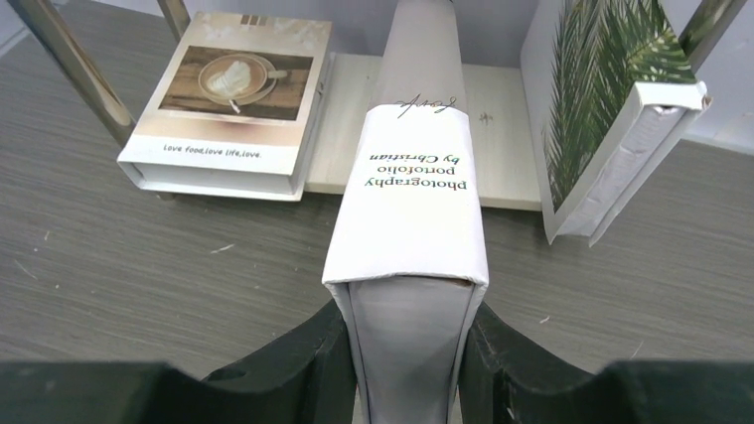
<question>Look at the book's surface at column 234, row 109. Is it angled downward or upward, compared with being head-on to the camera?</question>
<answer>Upward</answer>
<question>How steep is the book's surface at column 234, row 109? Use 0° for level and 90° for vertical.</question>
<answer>1°</answer>
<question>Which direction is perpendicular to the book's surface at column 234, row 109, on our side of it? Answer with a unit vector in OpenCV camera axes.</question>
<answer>x=-0.01, y=-0.55, z=-0.83</answer>
